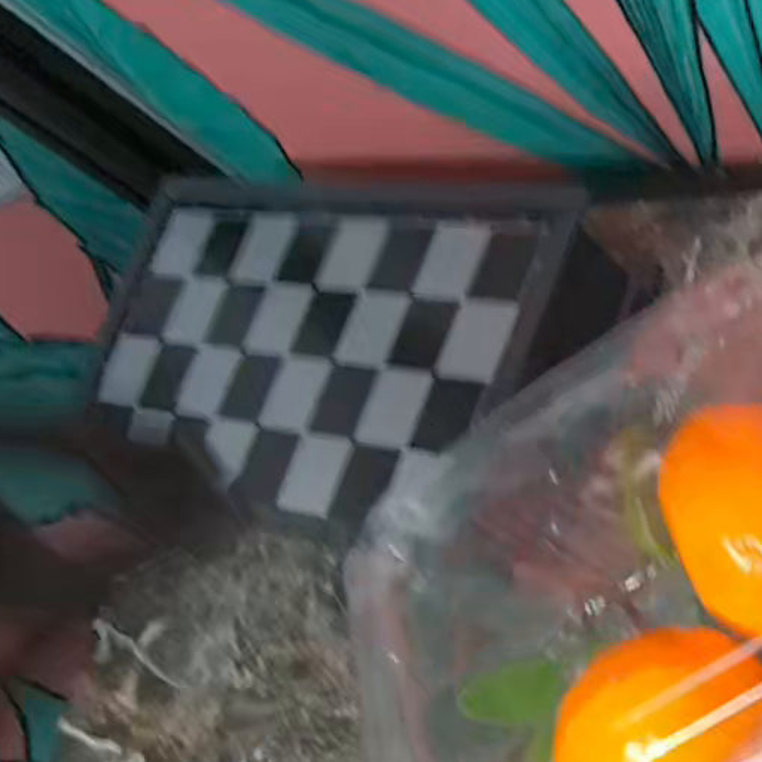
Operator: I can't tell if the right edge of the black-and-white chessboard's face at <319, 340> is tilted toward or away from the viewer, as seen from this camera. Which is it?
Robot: toward the viewer
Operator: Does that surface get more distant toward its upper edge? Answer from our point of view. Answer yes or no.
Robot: yes
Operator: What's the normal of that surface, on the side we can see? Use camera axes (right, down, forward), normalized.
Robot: [-0.73, -0.47, -0.49]
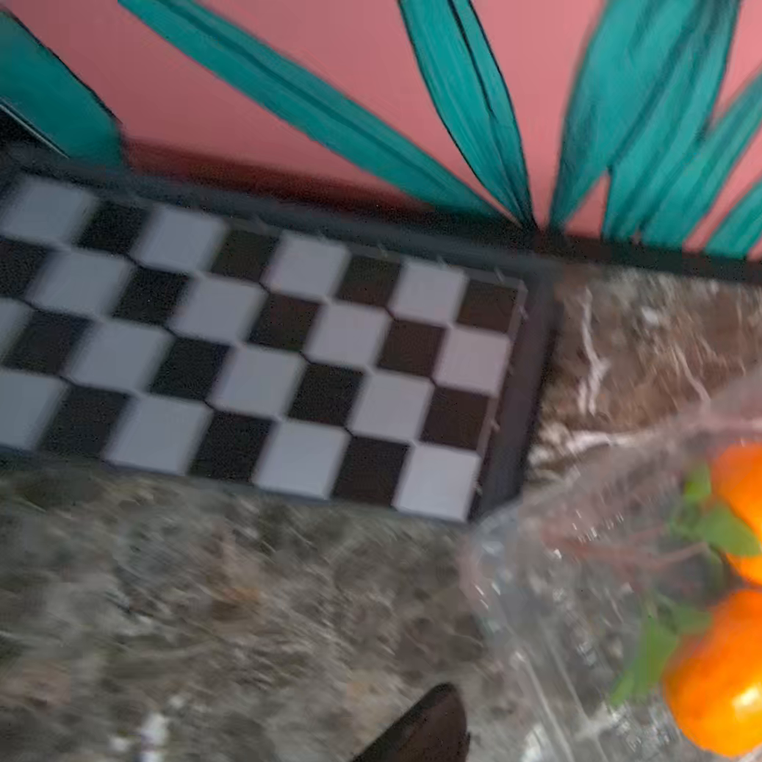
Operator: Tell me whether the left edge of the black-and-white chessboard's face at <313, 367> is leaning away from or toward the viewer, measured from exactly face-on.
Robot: away from the viewer
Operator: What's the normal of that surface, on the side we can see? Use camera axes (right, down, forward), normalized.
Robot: [-0.37, -0.36, -0.86]
